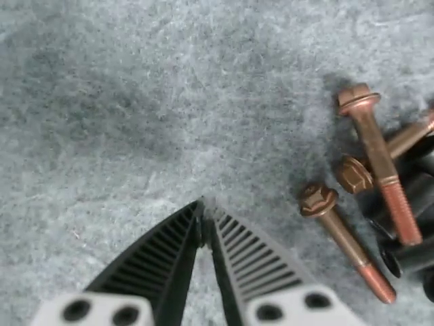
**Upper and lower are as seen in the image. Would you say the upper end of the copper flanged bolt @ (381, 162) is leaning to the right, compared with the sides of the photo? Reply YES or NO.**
NO

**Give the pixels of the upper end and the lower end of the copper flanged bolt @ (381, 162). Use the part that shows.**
(351, 86) and (413, 245)

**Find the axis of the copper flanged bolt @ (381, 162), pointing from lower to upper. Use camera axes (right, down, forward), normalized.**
(-0.26, -0.94, 0.21)

